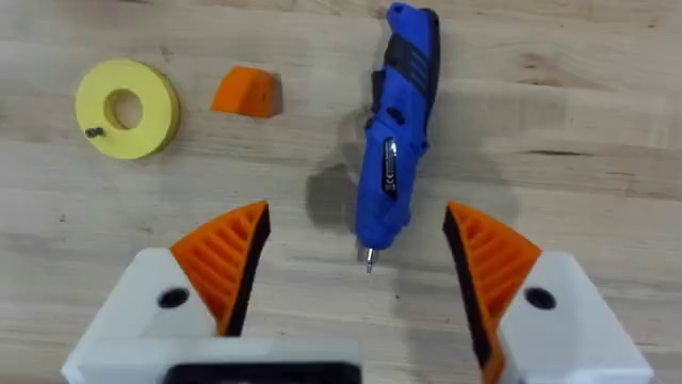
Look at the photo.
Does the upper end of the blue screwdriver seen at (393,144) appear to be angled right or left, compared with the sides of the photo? right
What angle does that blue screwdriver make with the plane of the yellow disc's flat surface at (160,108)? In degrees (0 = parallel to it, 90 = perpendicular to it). 4 deg
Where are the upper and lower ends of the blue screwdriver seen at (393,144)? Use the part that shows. (419,5) and (370,272)
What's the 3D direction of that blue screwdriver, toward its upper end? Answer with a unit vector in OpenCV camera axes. (0.17, -0.98, -0.11)
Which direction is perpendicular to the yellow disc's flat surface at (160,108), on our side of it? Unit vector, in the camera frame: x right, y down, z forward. (-0.06, 0.16, -0.99)
